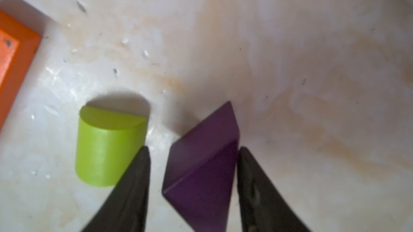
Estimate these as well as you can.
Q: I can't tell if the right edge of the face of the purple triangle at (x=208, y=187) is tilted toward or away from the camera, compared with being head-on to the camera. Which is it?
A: Away.
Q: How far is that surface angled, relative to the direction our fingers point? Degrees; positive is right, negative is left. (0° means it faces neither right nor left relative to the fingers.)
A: 7
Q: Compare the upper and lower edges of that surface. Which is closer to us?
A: Upper.
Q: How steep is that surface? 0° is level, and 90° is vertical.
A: 9 deg.
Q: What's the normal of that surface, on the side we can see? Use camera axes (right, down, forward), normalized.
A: (0.19, 0.39, -0.90)
